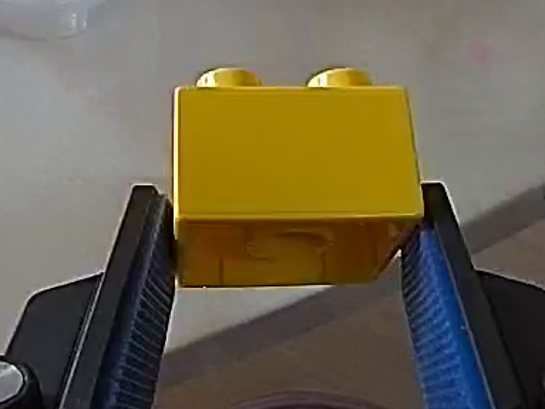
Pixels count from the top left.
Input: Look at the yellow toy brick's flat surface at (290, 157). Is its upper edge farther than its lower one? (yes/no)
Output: Yes
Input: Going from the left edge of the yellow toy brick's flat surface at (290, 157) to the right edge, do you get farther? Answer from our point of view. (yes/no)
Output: Yes
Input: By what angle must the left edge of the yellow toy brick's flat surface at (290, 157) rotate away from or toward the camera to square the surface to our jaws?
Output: Turn it away from the camera by 7°
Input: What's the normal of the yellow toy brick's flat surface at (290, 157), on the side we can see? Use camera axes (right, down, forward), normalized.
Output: (0.12, -0.31, -0.94)
